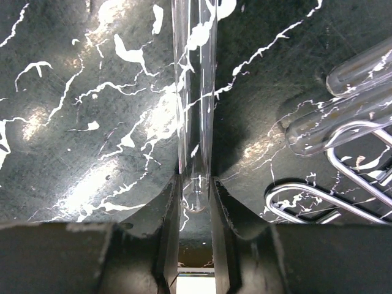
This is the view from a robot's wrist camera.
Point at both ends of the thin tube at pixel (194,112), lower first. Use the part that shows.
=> (196,212) and (193,0)
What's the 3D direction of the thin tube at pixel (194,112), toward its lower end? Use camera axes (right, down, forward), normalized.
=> x=0.01, y=0.85, z=0.52
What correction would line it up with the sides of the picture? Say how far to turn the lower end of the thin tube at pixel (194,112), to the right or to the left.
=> turn it 1 degree left
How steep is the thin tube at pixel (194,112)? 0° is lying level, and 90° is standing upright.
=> 1 degree
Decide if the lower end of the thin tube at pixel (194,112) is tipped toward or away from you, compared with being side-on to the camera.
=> away
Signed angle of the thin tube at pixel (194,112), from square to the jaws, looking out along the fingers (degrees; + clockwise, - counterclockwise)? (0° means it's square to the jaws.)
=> 0
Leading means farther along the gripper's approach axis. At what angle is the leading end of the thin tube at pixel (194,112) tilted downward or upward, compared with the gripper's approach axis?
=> 72 degrees up
